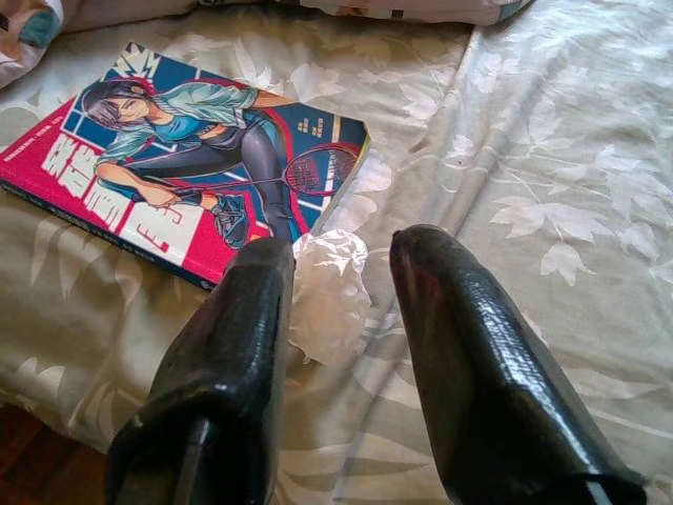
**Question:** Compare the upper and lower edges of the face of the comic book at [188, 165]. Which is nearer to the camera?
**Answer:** the lower edge

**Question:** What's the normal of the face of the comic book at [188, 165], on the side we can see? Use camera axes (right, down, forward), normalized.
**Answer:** [0.04, -0.53, -0.85]

